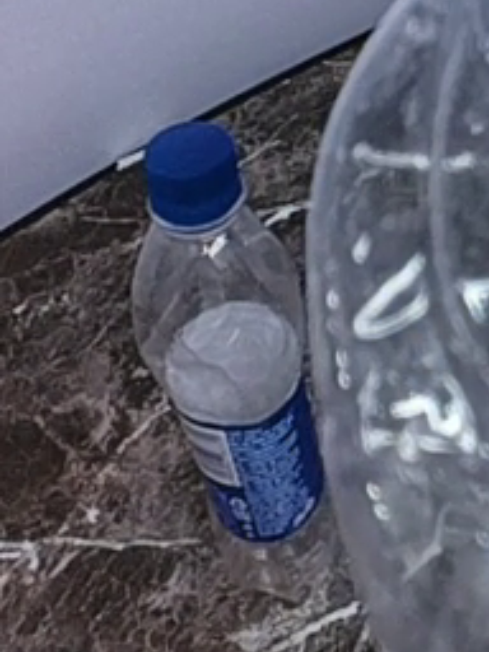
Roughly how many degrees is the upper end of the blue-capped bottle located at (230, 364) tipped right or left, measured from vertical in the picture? left by 14°
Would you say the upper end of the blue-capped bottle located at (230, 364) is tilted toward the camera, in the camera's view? yes
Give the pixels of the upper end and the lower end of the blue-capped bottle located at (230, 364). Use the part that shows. (183, 125) and (305, 597)
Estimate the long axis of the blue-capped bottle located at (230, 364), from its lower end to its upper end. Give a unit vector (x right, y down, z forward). x=-0.17, y=-0.77, z=-0.62
